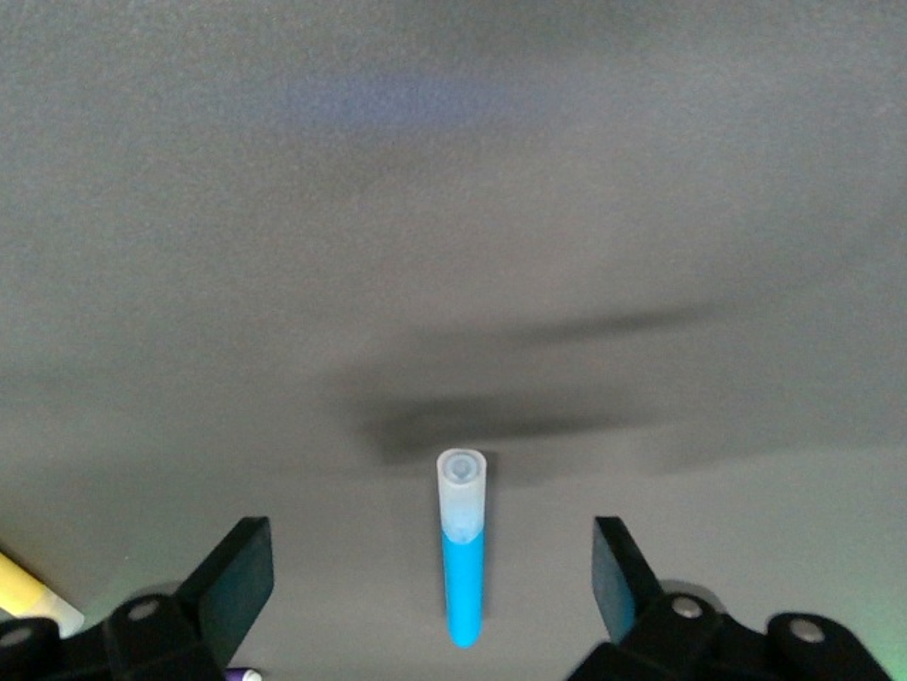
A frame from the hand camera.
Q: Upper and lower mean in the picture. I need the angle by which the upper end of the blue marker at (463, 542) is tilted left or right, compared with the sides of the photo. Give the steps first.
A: Ends: upper (462, 448); lower (464, 646)
Result: left by 1 degree
